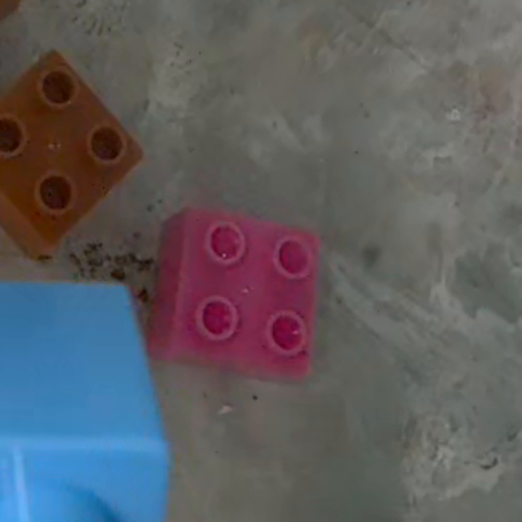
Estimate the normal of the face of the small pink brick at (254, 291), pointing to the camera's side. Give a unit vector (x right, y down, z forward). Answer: (0.38, -0.14, -0.91)
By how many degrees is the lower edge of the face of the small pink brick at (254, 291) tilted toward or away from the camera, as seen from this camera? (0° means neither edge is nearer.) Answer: Toward the camera by 7 deg
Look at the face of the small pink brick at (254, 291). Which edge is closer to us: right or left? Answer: The left edge
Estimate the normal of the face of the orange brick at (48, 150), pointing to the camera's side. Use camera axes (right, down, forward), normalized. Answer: (0.42, -0.04, -0.91)
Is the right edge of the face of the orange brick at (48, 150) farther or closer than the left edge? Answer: Farther
